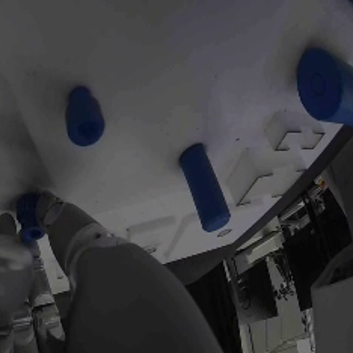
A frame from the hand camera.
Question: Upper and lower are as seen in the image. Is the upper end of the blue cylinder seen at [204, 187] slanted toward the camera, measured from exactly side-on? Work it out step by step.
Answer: Ends: upper [187, 148]; lower [220, 228]
Axis, lower to upper (right, down, forward): (-0.39, -0.79, 0.47)
Result: No.

